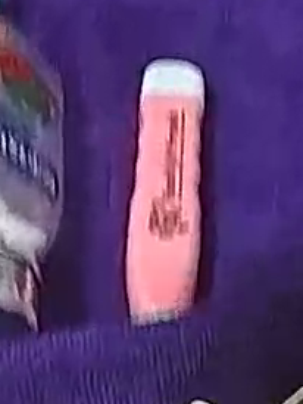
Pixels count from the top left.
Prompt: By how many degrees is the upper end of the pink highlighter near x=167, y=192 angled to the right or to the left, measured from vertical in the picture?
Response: To the right by 3 deg

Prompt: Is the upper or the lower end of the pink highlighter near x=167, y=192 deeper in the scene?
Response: The upper end

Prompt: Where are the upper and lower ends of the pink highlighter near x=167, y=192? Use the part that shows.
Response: x=174, y=59 and x=161, y=324

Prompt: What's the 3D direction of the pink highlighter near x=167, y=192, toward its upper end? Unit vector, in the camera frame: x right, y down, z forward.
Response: x=0.05, y=-0.77, z=0.63

